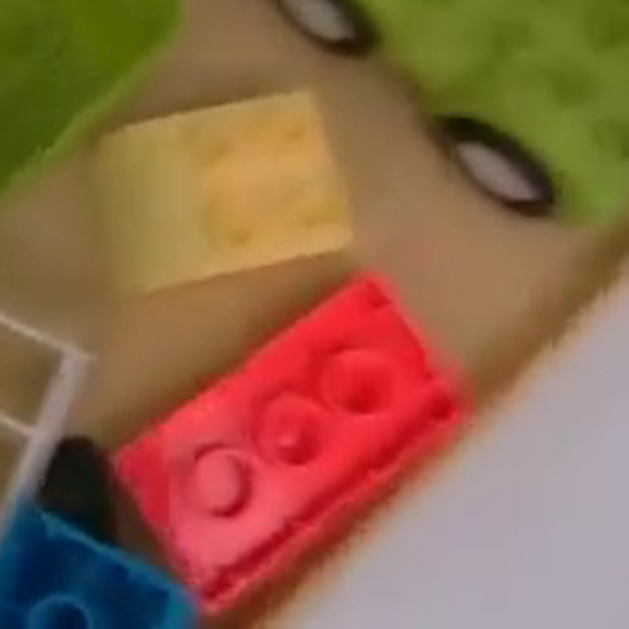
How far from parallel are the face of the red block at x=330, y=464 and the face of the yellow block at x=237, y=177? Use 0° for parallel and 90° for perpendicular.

3 degrees

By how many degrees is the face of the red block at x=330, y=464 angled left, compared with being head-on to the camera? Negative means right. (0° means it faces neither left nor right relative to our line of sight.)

-15

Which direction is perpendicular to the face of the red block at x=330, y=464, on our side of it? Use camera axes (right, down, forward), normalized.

x=0.25, y=0.00, z=-0.97

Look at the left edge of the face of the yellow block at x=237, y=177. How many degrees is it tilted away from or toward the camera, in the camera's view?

toward by 13 degrees

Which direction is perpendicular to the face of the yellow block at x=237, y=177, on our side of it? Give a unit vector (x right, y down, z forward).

x=0.27, y=-0.05, z=-0.96

